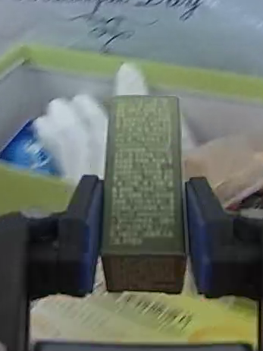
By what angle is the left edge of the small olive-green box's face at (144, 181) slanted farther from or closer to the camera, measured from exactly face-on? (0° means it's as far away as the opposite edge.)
3 degrees farther
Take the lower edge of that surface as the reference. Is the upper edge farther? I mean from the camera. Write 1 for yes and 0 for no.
1
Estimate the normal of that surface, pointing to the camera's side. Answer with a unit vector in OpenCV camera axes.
x=-0.07, y=-0.55, z=-0.84
